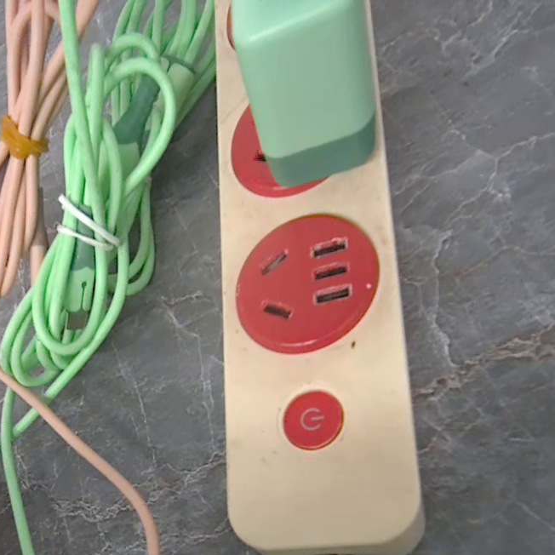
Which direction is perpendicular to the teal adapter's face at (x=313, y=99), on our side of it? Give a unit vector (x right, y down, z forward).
x=0.06, y=0.82, z=-0.57
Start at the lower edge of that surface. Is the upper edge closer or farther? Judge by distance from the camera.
closer
